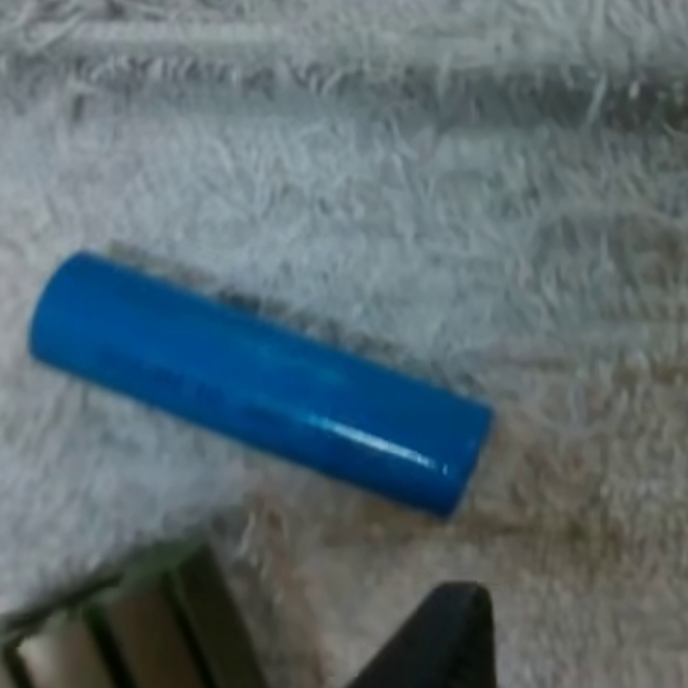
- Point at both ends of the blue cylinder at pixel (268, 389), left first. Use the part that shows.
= (42, 295) and (471, 473)
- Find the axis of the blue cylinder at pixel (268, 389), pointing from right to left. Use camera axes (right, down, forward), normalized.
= x=-0.90, y=-0.39, z=0.21
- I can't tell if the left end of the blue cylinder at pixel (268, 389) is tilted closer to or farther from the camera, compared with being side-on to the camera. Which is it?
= farther
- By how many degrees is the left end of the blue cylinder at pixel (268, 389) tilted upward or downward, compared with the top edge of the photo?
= 22° up
